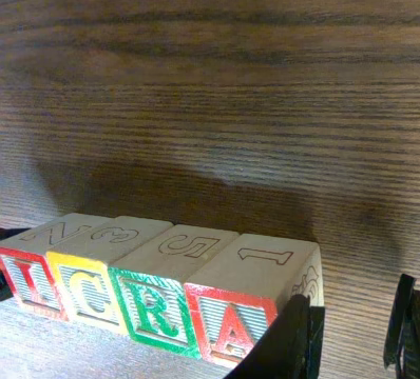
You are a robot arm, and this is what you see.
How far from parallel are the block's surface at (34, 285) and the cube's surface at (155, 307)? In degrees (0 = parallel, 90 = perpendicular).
1°
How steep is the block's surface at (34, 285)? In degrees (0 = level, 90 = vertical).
0°
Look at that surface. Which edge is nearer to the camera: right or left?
the right edge
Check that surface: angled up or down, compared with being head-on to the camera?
down
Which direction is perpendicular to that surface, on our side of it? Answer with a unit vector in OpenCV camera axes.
x=-0.61, y=0.35, z=-0.71
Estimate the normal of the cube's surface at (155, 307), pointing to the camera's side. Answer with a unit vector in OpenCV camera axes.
x=-0.61, y=0.34, z=-0.72
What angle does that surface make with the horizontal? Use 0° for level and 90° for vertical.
0°
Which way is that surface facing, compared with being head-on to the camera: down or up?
down
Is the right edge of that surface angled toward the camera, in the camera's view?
yes
